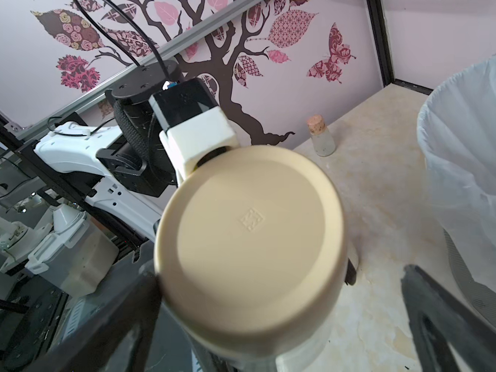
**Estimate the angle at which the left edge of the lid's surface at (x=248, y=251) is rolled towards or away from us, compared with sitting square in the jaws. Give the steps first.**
Normal (right, down, forward): x=-0.21, y=-0.57, z=-0.79
Line between the fingertips: x=0.99, y=0.02, z=-0.13
Result: Away by 6°.

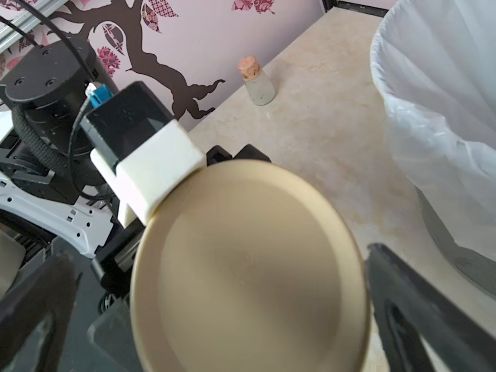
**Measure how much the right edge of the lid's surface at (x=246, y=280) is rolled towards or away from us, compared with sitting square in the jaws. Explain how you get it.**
Normal (right, down, forward): x=-0.04, y=-0.37, z=-0.93
Line between the fingertips: x=1.00, y=0.00, z=0.09
Result: Towards by 7°.

